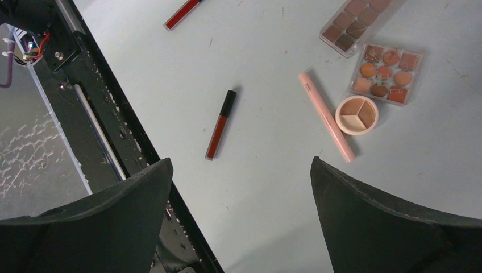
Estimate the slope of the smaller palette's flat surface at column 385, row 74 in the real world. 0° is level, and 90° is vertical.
2°

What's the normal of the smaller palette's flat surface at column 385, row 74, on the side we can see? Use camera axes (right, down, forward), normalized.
(-0.26, -0.06, -0.96)

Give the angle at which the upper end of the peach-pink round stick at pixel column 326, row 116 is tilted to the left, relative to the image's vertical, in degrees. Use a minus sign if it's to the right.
30

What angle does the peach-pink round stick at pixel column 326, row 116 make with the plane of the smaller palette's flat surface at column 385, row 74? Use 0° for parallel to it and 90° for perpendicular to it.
1°

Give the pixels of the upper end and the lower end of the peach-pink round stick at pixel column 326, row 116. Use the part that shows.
column 301, row 73 and column 351, row 161

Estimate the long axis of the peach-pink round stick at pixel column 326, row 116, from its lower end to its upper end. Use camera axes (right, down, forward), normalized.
(-0.45, -0.88, 0.16)

